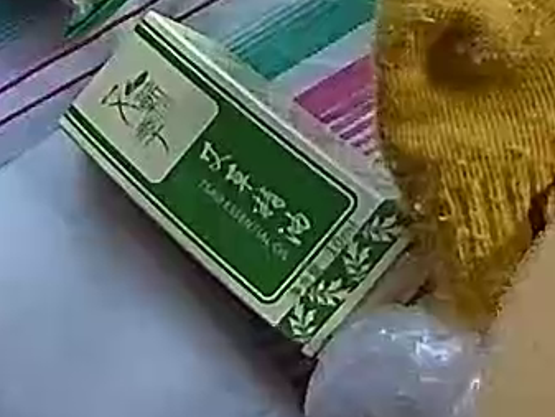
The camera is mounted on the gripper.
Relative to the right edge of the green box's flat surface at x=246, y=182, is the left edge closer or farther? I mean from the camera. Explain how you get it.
Normal (right, down, forward): [-0.38, -0.05, -0.92]
Result: Farther.
